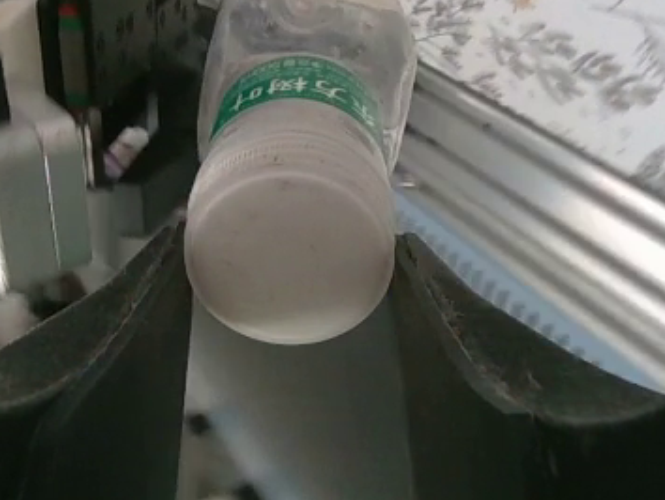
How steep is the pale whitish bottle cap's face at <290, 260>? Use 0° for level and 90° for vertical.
53 degrees
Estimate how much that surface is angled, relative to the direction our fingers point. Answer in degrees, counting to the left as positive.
1
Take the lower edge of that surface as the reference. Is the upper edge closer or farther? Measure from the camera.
Closer
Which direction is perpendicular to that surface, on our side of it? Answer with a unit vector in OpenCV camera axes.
[0.02, 0.46, -0.89]
